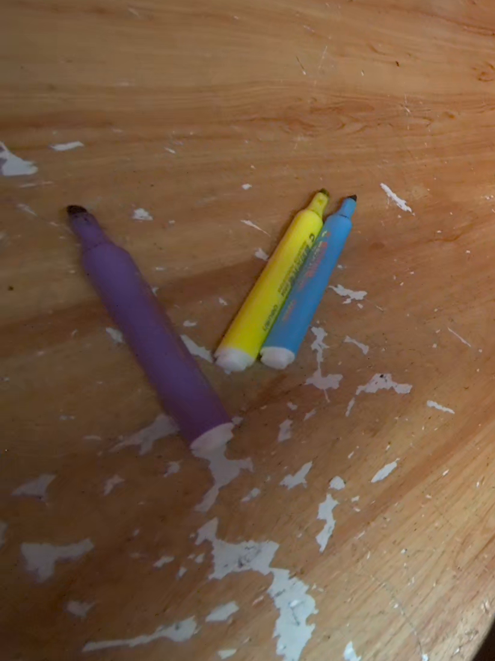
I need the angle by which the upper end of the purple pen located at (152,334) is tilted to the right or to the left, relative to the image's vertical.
Left by 29 degrees
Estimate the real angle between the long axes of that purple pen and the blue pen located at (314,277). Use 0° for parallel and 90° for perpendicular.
46 degrees
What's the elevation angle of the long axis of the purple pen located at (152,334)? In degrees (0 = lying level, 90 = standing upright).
0 degrees
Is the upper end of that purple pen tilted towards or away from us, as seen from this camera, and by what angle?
Away by 24 degrees
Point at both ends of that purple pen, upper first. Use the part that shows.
(79,203) and (215,447)
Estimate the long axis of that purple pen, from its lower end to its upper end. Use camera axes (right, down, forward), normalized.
x=-0.42, y=-0.84, z=0.34
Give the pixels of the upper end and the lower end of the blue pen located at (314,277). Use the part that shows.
(354,194) and (271,367)
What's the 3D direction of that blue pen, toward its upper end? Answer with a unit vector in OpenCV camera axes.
x=0.36, y=-0.83, z=0.43
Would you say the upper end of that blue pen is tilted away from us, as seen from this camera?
Yes
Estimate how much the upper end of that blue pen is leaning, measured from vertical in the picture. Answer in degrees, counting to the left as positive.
-26
